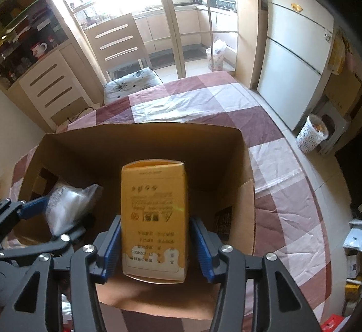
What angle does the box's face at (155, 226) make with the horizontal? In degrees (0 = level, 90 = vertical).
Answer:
13 degrees
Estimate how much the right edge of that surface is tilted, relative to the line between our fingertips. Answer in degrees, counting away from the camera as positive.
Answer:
-14
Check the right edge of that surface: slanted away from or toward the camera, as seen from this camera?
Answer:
Toward
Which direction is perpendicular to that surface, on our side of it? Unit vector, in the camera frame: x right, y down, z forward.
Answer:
x=-0.10, y=-0.23, z=-0.97
